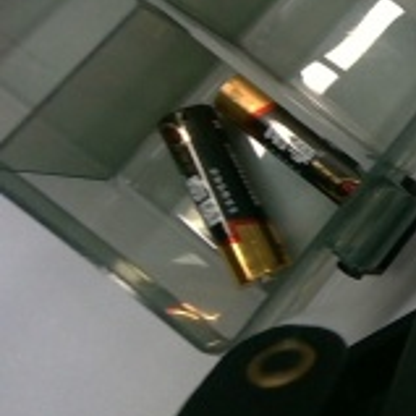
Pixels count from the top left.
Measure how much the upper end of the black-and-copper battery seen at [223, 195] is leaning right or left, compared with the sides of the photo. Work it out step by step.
Ends: upper [183, 108]; lower [263, 279]
Result: left by 25°

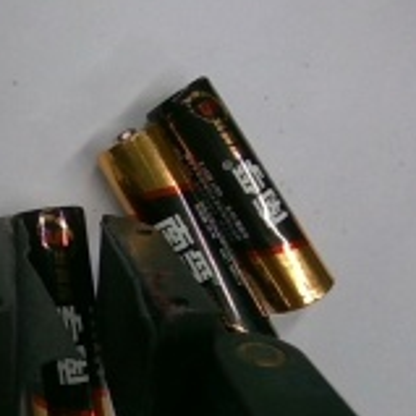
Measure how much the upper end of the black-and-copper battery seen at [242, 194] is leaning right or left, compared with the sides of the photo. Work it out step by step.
Ends: upper [181, 90]; lower [307, 304]
Result: left by 30°

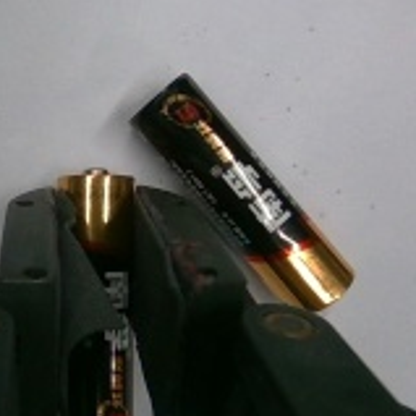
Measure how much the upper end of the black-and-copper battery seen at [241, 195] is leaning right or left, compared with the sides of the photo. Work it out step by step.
Ends: upper [158, 94]; lower [330, 304]
Result: left by 39°

